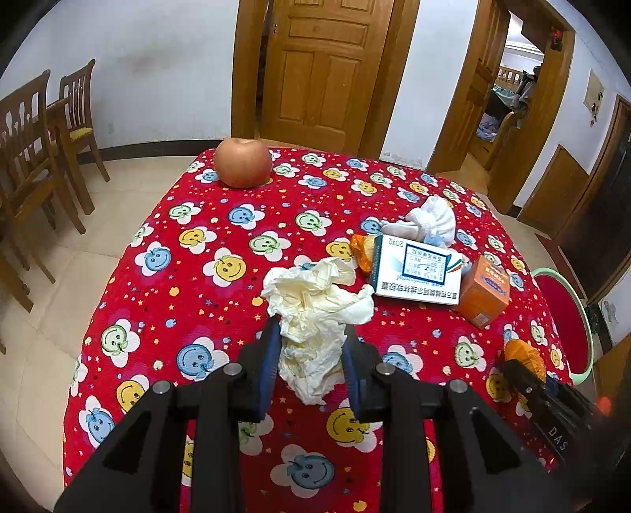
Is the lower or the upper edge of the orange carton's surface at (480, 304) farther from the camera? lower
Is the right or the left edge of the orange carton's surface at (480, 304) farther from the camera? left
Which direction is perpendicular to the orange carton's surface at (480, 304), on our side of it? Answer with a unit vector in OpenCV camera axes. [-0.63, 0.47, -0.63]
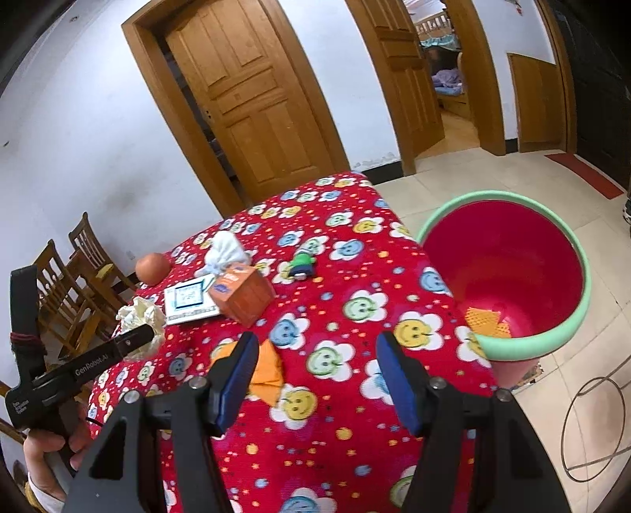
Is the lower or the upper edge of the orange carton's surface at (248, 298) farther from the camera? lower
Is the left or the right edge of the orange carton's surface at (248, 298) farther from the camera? right
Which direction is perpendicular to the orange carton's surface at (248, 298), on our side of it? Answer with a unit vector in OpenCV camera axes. [0.74, 0.12, -0.67]
